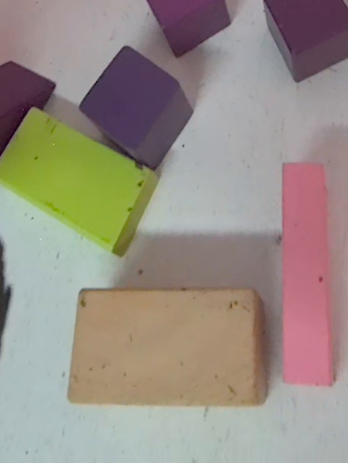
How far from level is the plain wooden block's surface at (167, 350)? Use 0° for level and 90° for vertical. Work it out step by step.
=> Normal (right, down, forward): [-0.23, -0.14, -0.96]
Up: [-0.22, -0.18, -0.96]
Result: 3°
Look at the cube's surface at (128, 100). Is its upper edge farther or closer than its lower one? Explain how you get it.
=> Normal (right, down, forward): [-0.19, -0.14, -0.97]
Result: Farther
